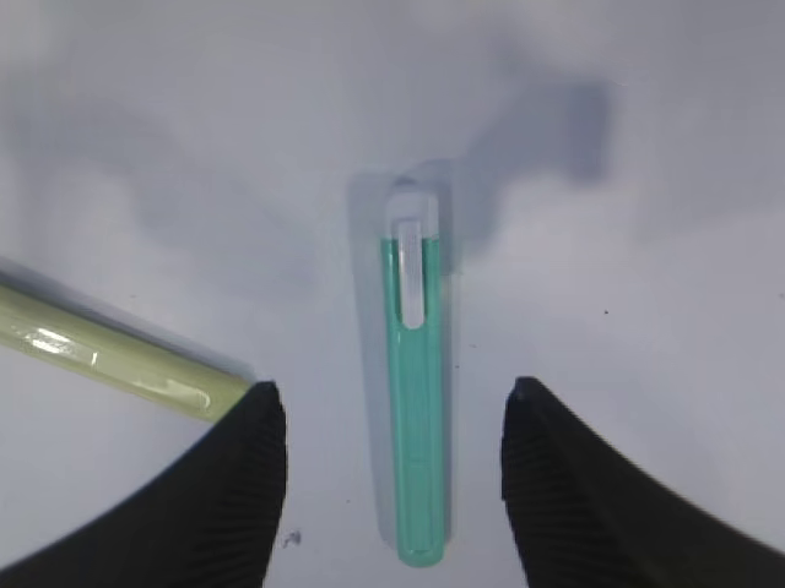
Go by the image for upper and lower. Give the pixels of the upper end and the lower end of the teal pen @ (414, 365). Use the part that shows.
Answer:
(409, 185) and (421, 566)
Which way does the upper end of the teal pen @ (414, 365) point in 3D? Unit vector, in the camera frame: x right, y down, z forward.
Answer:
[-0.04, -0.90, -0.43]
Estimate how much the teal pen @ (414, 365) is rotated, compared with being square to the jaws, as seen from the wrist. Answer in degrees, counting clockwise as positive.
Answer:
-3
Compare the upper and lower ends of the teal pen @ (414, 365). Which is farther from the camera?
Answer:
Lower.
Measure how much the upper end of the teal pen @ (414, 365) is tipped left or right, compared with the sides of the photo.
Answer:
2° left.
